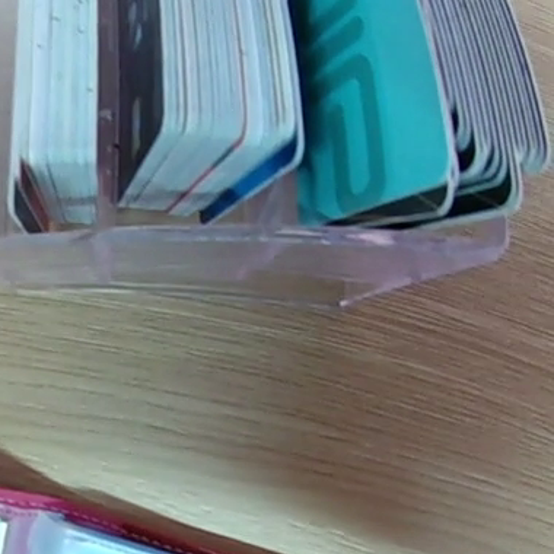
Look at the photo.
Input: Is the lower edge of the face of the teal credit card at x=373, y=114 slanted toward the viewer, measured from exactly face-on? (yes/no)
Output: Yes
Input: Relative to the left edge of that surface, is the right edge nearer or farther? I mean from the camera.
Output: Nearer
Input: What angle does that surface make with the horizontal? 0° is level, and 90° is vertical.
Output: 56°
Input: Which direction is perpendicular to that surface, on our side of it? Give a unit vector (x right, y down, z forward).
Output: x=-0.88, y=-0.09, z=-0.47
